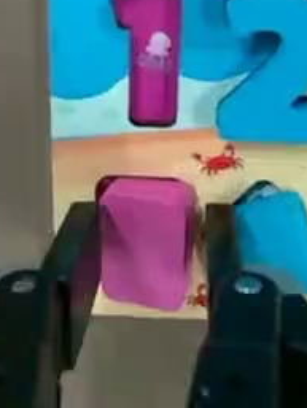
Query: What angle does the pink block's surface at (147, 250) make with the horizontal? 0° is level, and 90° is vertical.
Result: 5 degrees
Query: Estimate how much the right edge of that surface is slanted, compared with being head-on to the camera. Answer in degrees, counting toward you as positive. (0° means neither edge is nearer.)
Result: 11
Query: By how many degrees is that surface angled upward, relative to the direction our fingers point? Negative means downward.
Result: -5
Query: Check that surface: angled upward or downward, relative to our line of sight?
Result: Down
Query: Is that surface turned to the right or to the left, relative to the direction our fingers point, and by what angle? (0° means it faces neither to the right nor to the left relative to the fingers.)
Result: Left by 5 degrees
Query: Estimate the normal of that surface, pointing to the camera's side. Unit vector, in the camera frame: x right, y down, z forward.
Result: [-0.15, 0.46, -0.88]
